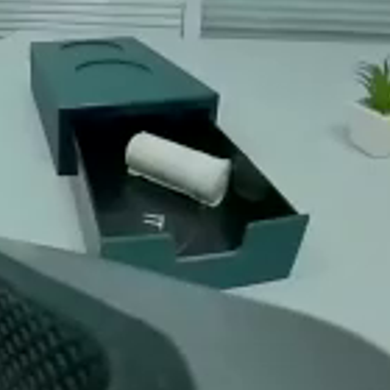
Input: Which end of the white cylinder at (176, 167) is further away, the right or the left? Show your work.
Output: Ends: left (127, 147); right (226, 187)
Axis, right to left (right, down, forward): x=-0.88, y=-0.37, z=0.28
Result: Left.
